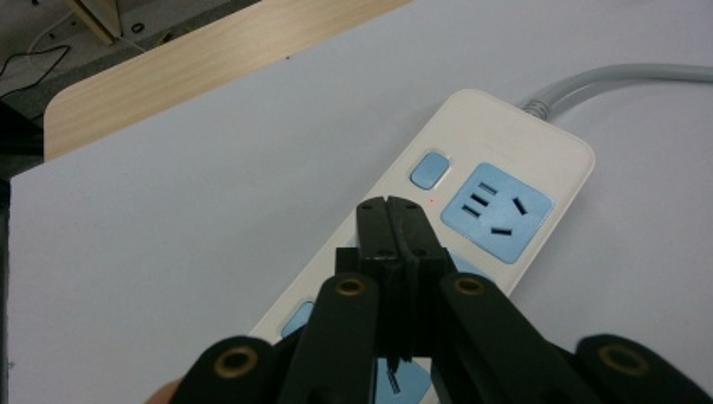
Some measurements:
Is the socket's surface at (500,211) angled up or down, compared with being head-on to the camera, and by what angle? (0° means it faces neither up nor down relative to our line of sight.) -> up by 23°
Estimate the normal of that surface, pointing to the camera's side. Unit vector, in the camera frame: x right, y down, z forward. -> x=-0.16, y=-0.41, z=-0.90
